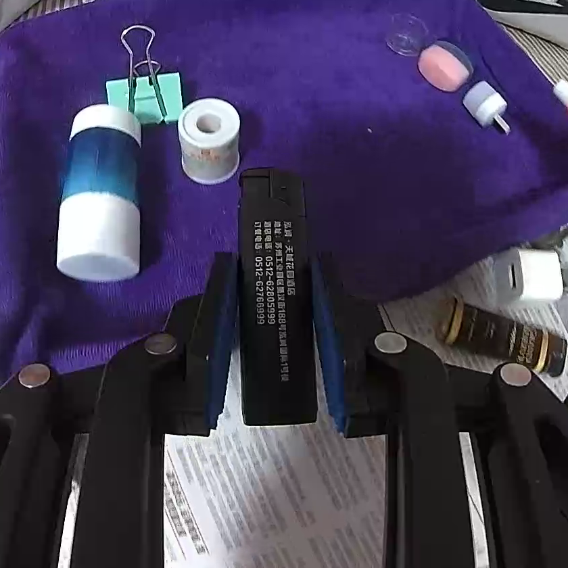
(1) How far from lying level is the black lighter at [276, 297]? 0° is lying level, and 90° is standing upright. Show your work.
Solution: Ends: upper [270, 168]; lower [283, 424]
Axis, lower to upper (right, down, forward): x=-0.05, y=-0.98, z=0.19
Up: x=0.13, y=-0.27, z=-0.96
Result: 4 degrees
